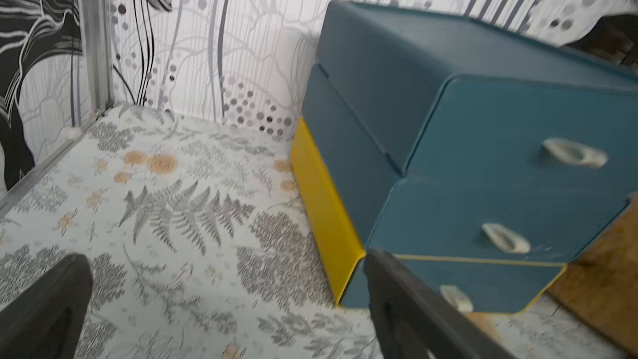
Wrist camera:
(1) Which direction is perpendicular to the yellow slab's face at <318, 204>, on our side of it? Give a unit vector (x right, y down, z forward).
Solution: (-0.92, -0.02, -0.39)
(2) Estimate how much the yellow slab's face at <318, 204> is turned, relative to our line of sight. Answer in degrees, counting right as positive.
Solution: -67
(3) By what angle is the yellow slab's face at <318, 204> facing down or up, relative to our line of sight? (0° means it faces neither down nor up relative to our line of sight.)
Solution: Up by 1 degree
